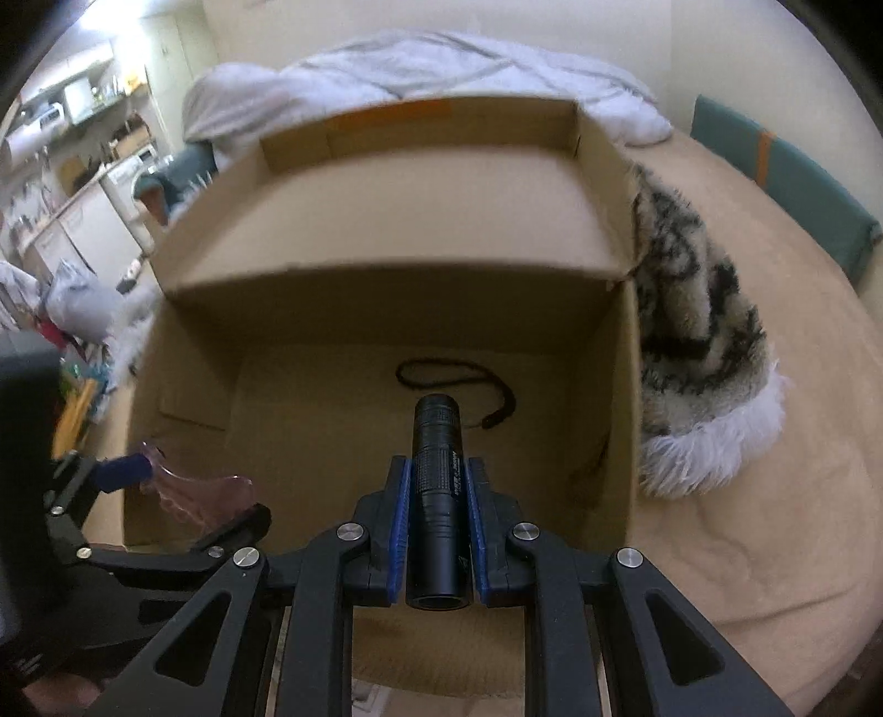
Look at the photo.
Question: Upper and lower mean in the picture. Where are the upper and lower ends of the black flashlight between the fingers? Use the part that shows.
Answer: [436, 393] and [440, 610]

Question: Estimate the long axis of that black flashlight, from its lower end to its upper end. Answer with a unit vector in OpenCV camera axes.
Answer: [-0.02, -0.61, 0.79]

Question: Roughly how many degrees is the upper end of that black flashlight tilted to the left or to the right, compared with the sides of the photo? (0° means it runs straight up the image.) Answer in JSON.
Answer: {"direction": "left", "degrees": 1}

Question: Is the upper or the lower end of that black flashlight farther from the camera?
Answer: Upper

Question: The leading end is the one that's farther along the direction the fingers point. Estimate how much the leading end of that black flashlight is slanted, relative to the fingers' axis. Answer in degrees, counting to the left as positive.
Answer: 1

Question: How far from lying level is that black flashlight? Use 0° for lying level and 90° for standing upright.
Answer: 16°

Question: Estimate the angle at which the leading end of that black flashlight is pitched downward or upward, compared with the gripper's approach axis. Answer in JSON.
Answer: {"direction": "up", "degrees": 27}

